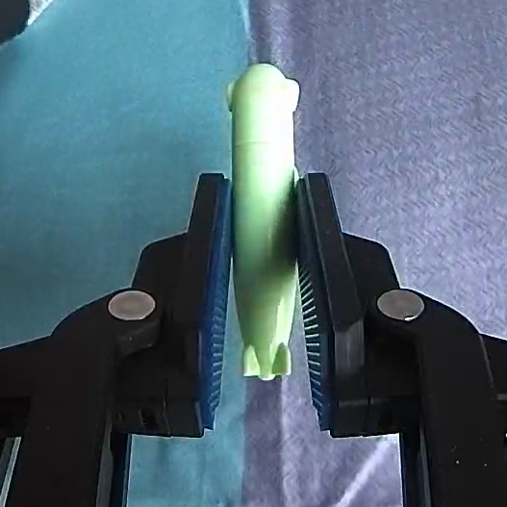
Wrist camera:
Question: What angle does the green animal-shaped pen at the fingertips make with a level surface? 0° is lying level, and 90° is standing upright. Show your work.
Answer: Ends: upper (260, 63); lower (269, 379)
Axis, lower to upper (right, down, forward): x=-0.02, y=-1.00, z=0.03
Up: x=-0.26, y=-0.22, z=-0.94
Result: 11°.

